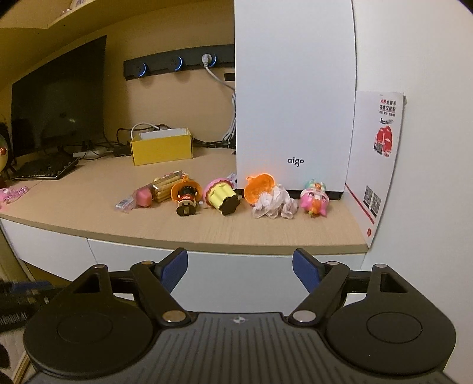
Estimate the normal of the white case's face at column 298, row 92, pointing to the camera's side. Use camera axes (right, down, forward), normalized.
[-0.09, 0.42, -0.91]
